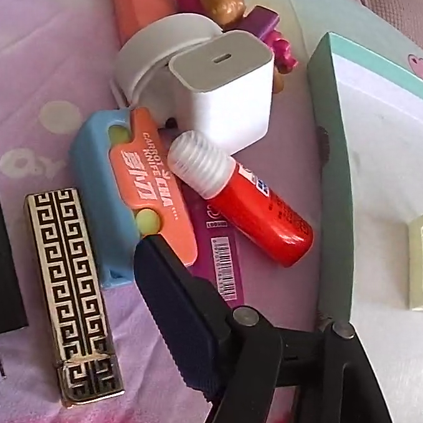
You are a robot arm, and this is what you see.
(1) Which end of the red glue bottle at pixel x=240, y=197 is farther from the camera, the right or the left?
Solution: the right end
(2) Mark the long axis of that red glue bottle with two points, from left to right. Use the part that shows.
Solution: x=174, y=141 and x=304, y=255
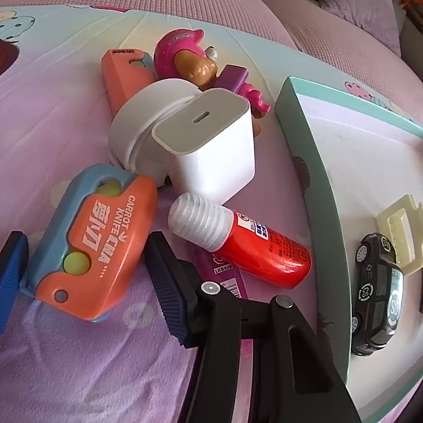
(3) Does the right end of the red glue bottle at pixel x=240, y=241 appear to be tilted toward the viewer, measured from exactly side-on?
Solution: no
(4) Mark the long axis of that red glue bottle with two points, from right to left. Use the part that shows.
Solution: x=307, y=276 and x=171, y=205
